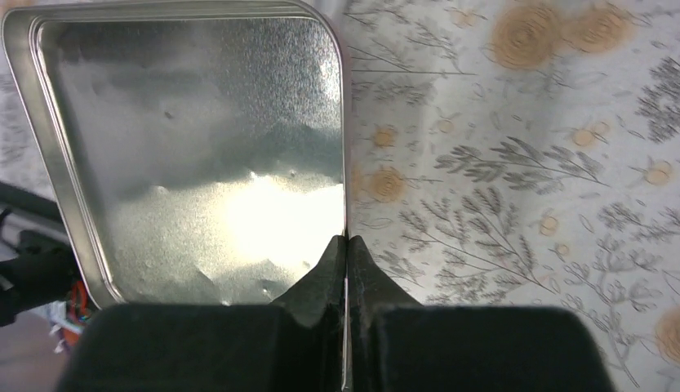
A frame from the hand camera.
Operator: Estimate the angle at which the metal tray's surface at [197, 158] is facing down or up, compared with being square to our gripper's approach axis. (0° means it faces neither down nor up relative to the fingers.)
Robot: up by 28 degrees
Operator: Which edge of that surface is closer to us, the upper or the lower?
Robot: the upper edge
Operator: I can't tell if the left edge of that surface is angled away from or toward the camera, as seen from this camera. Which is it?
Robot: away from the camera
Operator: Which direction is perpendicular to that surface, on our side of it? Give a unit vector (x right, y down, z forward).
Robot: (-0.27, 0.35, -0.90)
